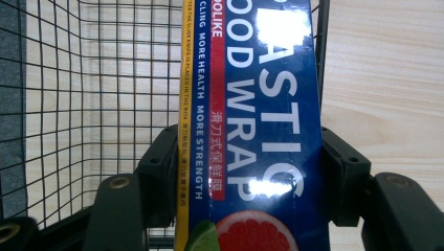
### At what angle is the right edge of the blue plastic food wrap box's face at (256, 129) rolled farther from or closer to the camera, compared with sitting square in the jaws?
Farther from the camera by 3 degrees.

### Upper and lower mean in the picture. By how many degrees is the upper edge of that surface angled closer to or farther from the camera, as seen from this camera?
Farther from the camera by 9 degrees.

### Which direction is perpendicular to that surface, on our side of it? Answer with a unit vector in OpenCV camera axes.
x=0.05, y=-0.17, z=-0.98

